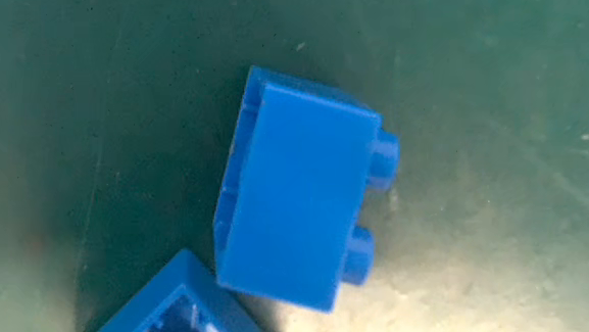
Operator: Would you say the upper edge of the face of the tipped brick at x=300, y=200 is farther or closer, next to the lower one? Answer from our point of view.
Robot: Closer
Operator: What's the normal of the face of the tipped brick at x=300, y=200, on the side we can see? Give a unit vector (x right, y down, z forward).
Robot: (0.09, 0.21, -0.97)
